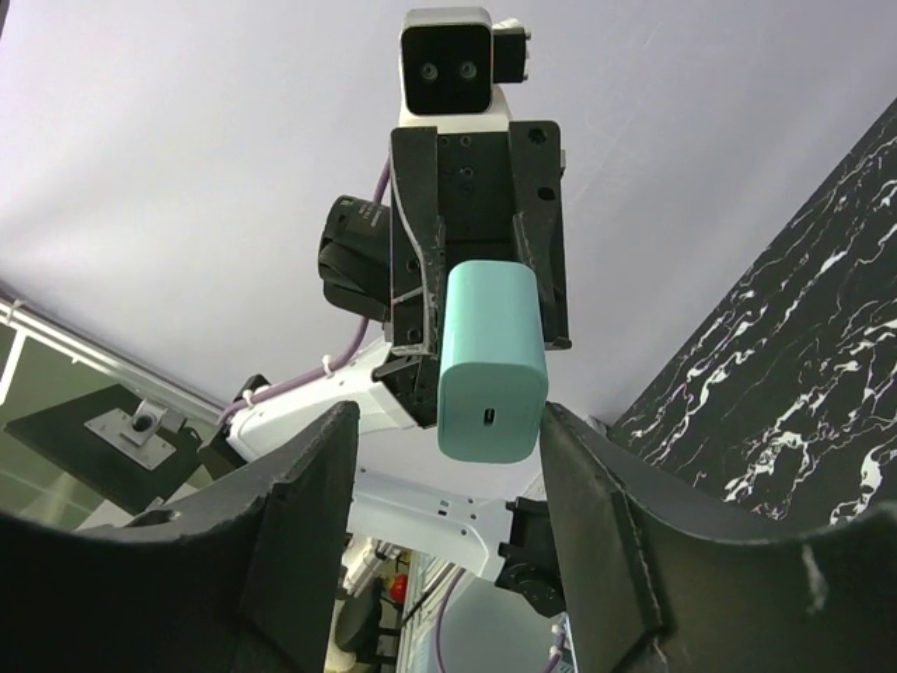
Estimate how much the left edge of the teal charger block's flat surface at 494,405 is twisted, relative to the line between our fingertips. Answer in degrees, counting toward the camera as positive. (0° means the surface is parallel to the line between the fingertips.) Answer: -4
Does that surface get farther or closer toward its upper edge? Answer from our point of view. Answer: Closer.
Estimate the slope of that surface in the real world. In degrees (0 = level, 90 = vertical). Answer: 82 deg.
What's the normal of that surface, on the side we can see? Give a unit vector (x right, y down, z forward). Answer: [-0.08, 0.66, -0.75]
